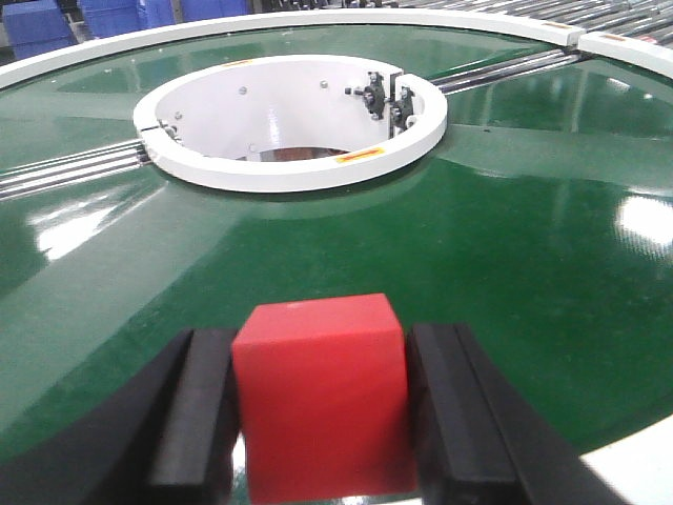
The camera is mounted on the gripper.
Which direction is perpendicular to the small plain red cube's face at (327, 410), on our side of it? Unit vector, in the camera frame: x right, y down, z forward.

(0.03, 0.30, -0.95)

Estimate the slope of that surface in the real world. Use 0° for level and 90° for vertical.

71 degrees.

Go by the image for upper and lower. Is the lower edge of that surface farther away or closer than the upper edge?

Farther away.

